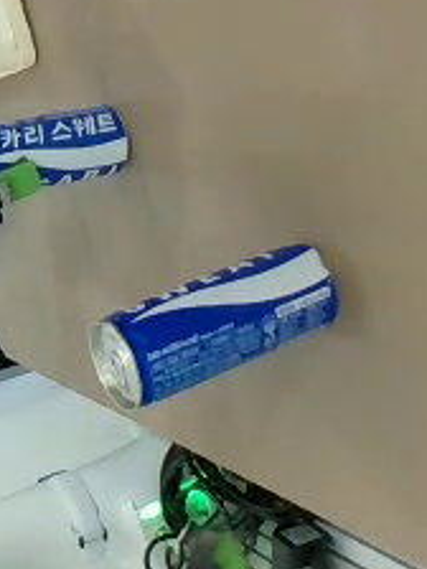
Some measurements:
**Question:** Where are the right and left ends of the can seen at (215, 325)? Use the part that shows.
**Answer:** (330, 273) and (99, 375)

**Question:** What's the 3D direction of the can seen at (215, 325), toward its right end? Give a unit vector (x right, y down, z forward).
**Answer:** x=0.81, y=-0.34, z=0.47

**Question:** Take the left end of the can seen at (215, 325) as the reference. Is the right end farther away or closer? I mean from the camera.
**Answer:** farther away

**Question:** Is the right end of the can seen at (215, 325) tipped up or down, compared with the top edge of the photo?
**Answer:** up

